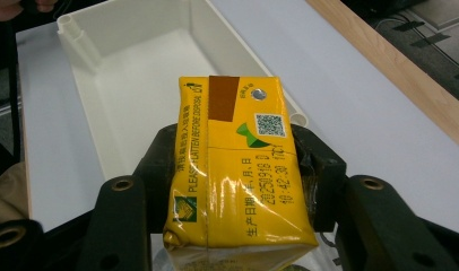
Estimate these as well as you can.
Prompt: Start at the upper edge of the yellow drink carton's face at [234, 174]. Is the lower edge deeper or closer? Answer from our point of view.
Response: closer

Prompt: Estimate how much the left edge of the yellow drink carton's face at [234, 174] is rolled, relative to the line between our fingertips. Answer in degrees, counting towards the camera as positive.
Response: 1

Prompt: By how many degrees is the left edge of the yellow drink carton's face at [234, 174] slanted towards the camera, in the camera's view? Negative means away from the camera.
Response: 5

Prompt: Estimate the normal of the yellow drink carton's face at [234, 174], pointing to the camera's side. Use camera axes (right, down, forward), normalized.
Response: x=0.06, y=-0.50, z=-0.86

